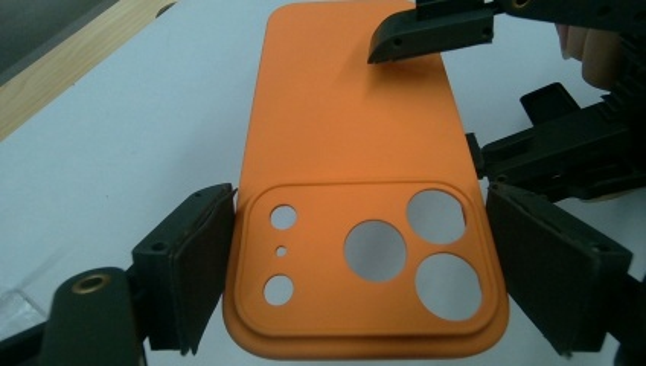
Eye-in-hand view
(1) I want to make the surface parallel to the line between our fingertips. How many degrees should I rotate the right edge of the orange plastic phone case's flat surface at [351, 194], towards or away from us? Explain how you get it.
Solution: Normal (right, down, forward): [-0.06, -0.49, -0.87]
Line between the fingertips: [1.00, 0.01, 0.00]
Result: turn it 3 degrees away from us
